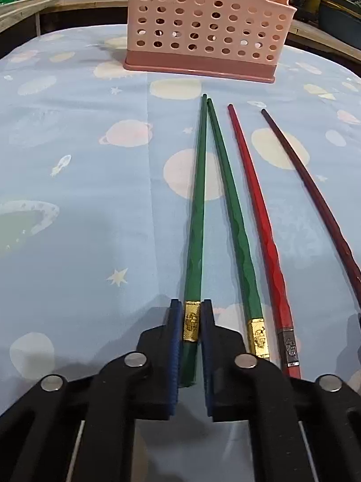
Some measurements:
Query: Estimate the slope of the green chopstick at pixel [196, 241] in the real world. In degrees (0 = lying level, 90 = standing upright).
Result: 0°
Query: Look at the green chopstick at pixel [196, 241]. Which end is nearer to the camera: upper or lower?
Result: the lower end
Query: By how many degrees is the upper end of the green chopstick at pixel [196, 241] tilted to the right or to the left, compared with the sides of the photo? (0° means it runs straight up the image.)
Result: 4° to the right
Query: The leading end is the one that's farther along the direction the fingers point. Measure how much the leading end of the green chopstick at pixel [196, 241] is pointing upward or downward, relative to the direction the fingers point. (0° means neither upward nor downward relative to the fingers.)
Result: 41° upward
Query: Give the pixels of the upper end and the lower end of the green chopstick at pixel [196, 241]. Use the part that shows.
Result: [204, 94] and [186, 387]
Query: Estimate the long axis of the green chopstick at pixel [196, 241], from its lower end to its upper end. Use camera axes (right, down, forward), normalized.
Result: x=0.08, y=-0.85, z=0.53
